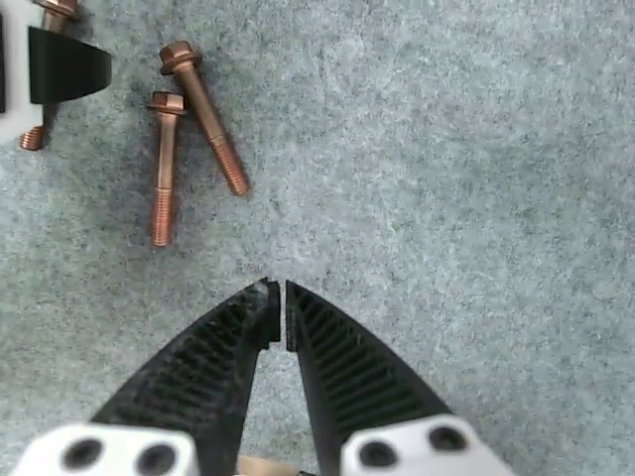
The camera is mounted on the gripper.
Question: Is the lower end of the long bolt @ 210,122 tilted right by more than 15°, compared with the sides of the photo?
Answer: Yep.

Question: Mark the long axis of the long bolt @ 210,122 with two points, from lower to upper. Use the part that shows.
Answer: 244,194 and 172,43

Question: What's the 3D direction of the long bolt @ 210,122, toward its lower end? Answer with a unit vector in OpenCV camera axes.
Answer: (0.39, 0.88, 0.26)

